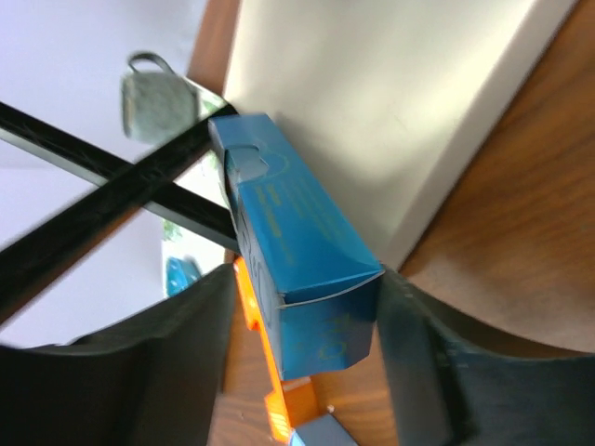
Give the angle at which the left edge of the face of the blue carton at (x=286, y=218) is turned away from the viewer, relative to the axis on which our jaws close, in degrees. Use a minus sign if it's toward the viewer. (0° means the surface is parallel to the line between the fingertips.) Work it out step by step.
Normal (right, down, forward): x=0.02, y=-0.82, z=-0.57
Line between the fingertips: x=1.00, y=0.00, z=-0.02
Result: -2
